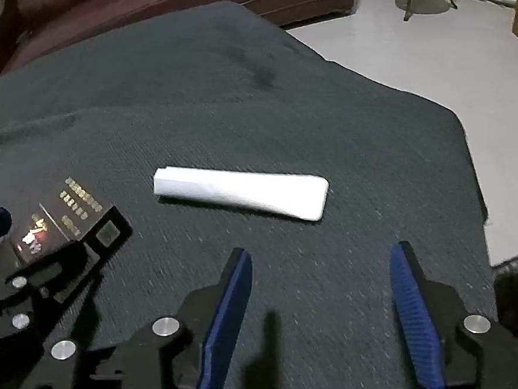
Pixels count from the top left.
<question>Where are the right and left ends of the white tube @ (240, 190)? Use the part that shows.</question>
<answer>(327, 200) and (153, 179)</answer>
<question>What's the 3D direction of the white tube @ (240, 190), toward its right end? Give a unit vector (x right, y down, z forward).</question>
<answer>x=0.93, y=0.11, z=-0.35</answer>
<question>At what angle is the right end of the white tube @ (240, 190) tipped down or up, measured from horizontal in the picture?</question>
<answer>7 deg down</answer>
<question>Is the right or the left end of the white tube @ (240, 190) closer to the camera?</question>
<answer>the right end</answer>
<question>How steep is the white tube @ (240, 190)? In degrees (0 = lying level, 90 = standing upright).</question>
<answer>0 deg</answer>
